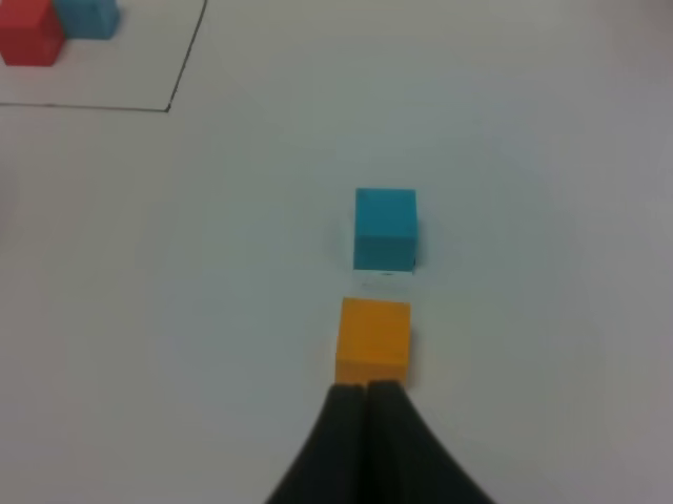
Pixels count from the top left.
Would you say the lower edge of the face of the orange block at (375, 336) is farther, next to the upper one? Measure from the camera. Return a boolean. false
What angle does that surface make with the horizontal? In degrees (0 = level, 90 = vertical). 4 degrees
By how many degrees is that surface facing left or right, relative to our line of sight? right by 5 degrees
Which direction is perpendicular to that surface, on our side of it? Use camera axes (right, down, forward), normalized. [0.02, -0.55, -0.83]
